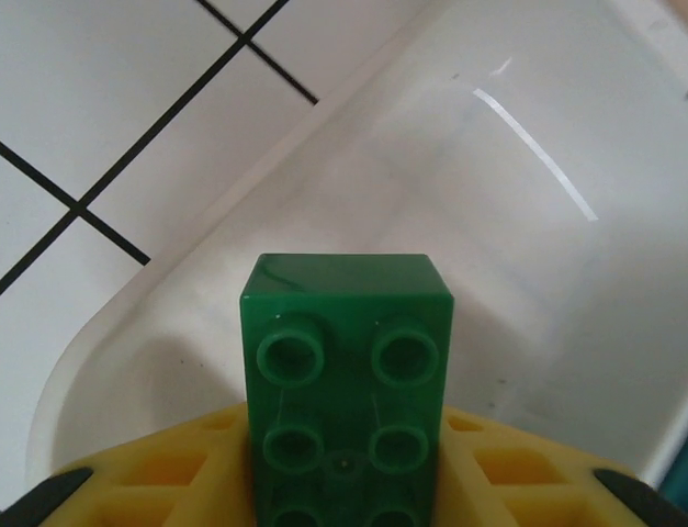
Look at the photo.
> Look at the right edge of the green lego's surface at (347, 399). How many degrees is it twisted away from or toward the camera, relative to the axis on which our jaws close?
1° away.
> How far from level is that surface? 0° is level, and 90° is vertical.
24°.
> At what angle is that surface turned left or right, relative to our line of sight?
3° right.
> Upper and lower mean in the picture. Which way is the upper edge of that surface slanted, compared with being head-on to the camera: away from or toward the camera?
Toward.
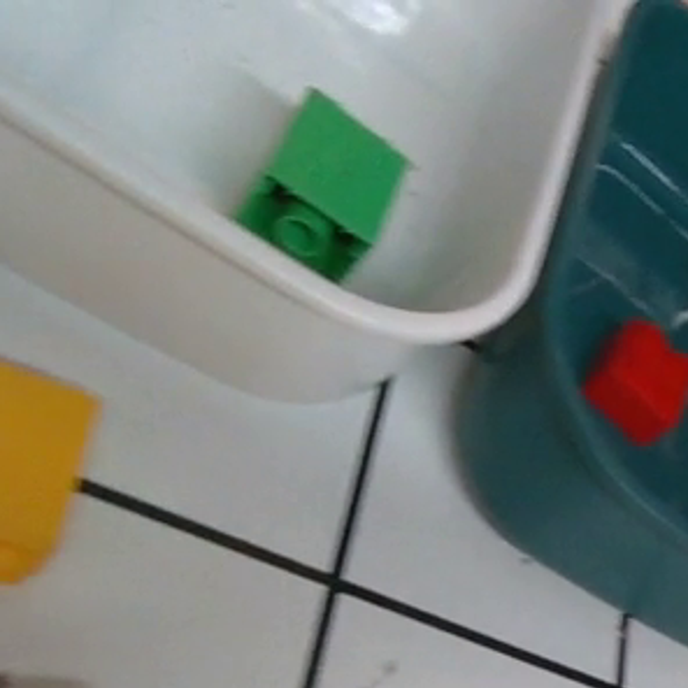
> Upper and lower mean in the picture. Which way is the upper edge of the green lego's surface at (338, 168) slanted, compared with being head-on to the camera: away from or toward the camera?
Away.
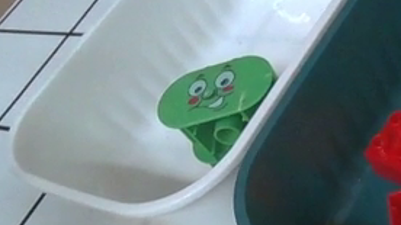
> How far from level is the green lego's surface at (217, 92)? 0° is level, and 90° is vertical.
2°.
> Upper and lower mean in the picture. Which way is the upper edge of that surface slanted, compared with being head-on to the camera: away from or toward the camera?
Away.
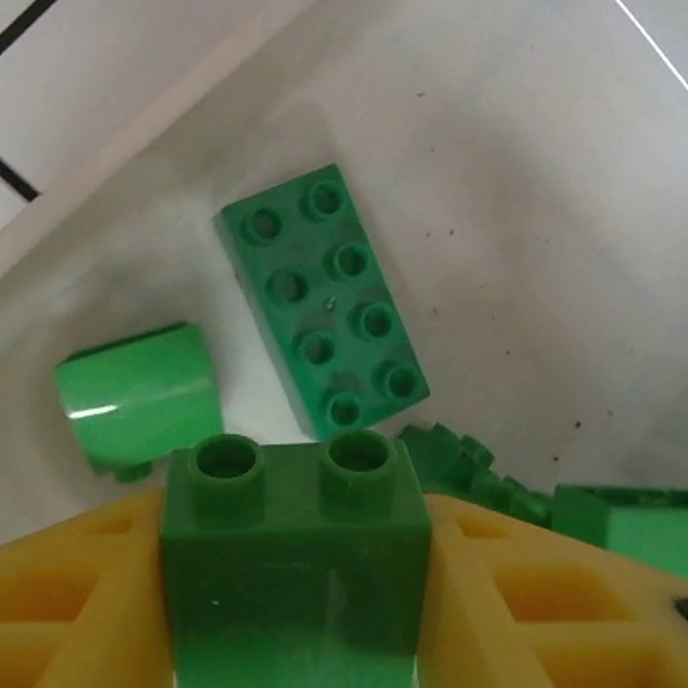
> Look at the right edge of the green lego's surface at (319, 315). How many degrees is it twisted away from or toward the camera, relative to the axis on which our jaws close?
12° away.
